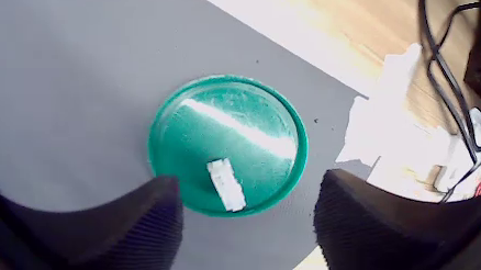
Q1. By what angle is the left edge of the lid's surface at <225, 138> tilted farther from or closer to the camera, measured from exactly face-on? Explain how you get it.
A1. Normal (right, down, forward): (0.12, 0.14, -0.98)
Result: 4° closer

